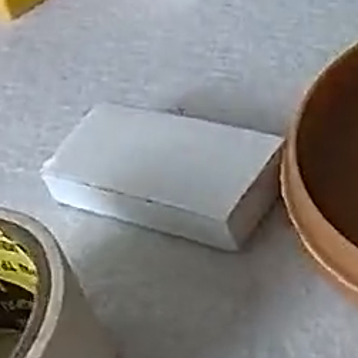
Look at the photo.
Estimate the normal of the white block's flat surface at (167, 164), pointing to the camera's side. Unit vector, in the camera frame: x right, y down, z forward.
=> x=-0.29, y=-0.69, z=-0.67
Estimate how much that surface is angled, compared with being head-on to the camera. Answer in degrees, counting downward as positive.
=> -47
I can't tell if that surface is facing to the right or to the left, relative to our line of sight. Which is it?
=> Left
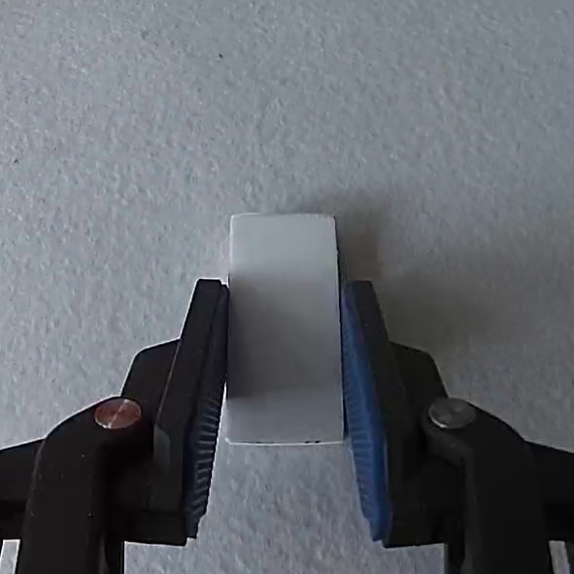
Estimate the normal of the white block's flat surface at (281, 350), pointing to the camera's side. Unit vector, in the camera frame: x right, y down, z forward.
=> x=0.02, y=-0.14, z=-0.99
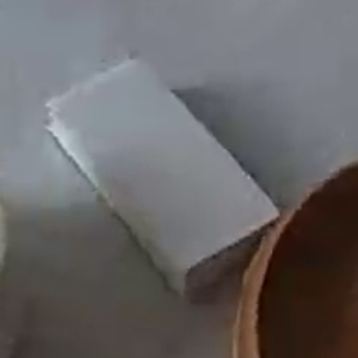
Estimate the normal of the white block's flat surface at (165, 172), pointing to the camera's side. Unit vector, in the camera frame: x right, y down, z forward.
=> x=-0.05, y=-0.59, z=-0.80
